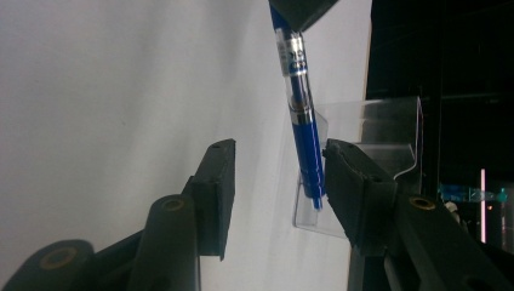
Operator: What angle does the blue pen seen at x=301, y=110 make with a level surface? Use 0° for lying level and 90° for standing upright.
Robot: 0 deg
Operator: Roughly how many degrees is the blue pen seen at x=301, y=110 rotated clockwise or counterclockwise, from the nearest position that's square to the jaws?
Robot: 13 deg counterclockwise
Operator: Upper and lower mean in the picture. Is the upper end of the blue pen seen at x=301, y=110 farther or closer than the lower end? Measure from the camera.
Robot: closer
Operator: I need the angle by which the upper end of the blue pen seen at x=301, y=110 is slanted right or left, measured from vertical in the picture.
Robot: 9 deg left
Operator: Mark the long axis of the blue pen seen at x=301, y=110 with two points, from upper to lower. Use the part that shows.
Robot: x=283, y=3 and x=317, y=209
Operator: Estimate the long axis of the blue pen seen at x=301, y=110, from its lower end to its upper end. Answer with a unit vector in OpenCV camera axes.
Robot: (-0.22, -0.91, -0.35)
